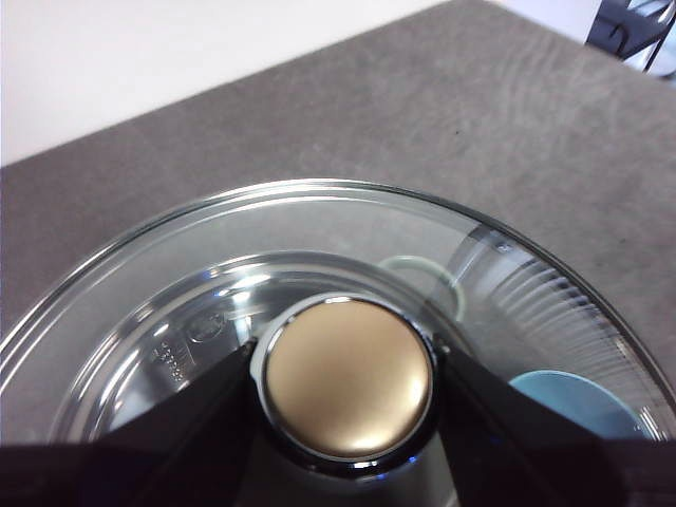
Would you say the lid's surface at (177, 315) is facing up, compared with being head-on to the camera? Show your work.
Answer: Normal (right, down, forward): [0.17, -0.35, -0.92]
Result: Yes.
